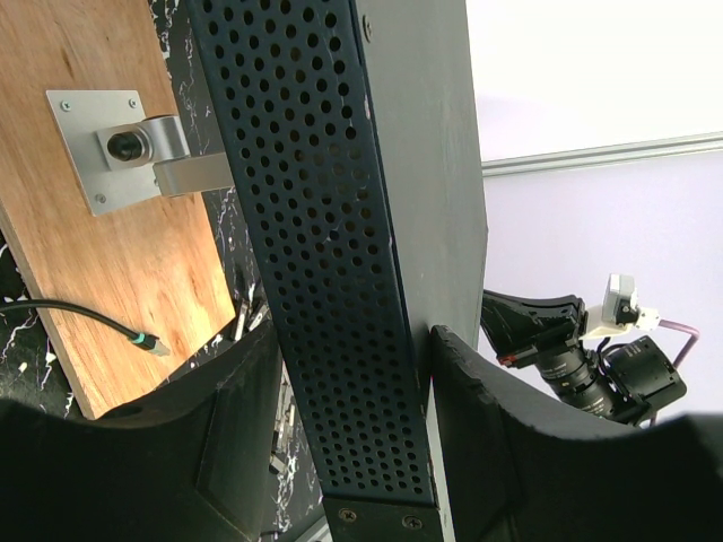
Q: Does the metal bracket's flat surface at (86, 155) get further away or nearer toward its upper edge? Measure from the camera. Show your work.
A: Normal (right, down, forward): (0.96, -0.08, -0.28)
Result: further away
